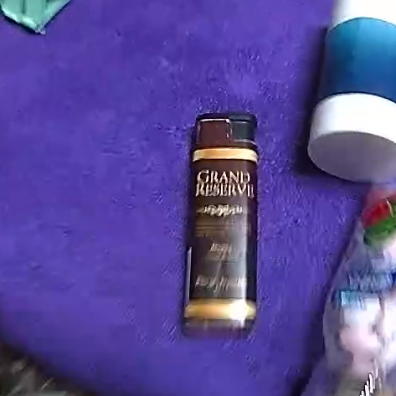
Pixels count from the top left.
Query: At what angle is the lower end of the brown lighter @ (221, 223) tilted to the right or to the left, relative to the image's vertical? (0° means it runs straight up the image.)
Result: left by 2 degrees
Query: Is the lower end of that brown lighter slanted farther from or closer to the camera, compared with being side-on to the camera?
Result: closer
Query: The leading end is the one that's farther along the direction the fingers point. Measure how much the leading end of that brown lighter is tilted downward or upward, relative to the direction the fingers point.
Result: up by 42 degrees
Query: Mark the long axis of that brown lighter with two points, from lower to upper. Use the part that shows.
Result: (217, 334) and (225, 112)
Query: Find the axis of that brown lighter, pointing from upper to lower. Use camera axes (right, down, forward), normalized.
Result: (-0.05, 0.93, -0.36)
